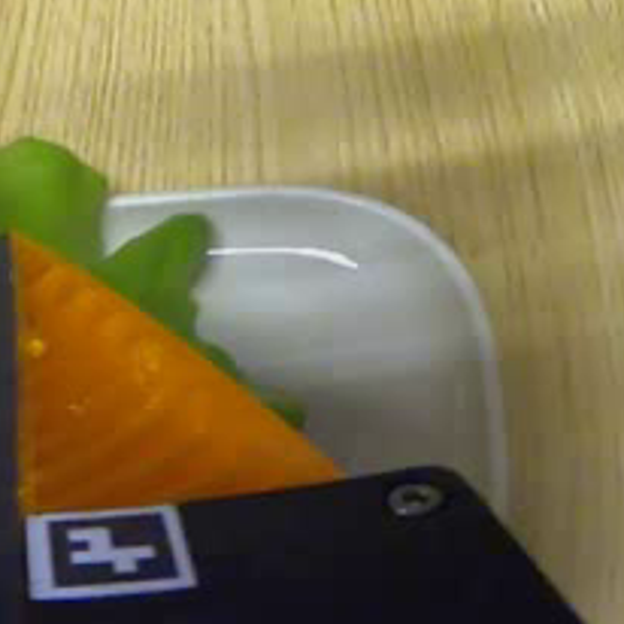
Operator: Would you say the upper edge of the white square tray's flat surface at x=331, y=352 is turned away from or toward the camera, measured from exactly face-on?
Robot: away from the camera
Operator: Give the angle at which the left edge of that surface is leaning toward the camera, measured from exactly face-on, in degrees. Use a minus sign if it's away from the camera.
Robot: -2
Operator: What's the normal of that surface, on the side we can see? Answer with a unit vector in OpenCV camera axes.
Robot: x=-0.05, y=-0.29, z=-0.95
